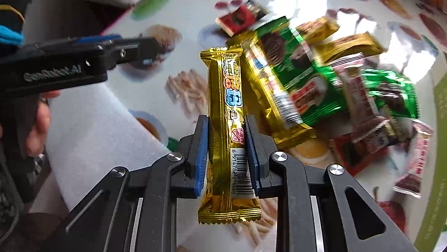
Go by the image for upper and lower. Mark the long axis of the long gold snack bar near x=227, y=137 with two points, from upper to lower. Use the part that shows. x=223, y=45 and x=231, y=226
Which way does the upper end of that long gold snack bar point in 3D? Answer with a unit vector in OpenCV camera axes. (-0.04, -0.95, 0.30)
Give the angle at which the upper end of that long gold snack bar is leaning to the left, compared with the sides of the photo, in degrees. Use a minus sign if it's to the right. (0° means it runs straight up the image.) 3
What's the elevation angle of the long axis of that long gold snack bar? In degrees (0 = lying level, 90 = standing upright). 5°
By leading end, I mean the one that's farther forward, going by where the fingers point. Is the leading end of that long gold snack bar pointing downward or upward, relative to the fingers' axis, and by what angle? 41° upward
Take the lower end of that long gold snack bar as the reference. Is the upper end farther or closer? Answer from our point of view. Farther
